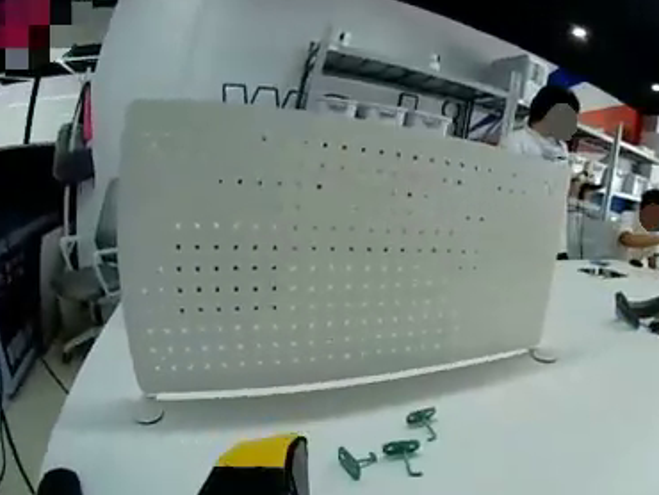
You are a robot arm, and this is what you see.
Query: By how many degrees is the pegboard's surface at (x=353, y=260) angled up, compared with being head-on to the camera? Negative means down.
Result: -15
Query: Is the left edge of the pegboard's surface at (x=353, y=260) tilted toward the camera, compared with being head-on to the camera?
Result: Yes
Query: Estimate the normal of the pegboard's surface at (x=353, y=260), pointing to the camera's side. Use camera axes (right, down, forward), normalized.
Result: [0.23, 0.21, -0.95]
